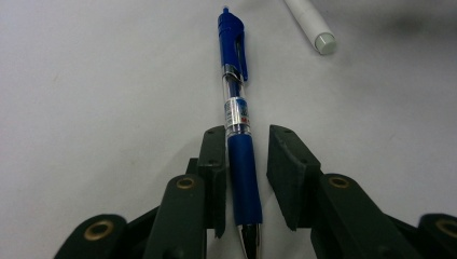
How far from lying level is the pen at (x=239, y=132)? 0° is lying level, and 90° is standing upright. 0 degrees
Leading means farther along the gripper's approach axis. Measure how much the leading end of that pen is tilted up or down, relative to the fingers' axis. 44 degrees up
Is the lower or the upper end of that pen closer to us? The lower end
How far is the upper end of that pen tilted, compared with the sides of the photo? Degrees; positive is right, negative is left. -5
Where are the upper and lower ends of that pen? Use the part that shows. (x=228, y=6) and (x=250, y=258)
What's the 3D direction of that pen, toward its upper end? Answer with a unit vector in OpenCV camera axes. [-0.06, -0.88, 0.47]
